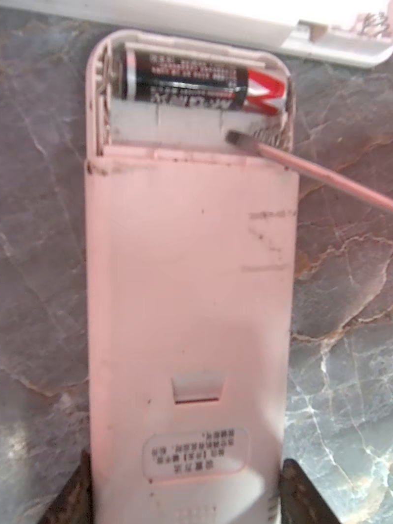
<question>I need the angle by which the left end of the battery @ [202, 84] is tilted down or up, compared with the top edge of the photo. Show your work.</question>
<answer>Ends: left [114, 72]; right [288, 96]
Result: 8° up</answer>
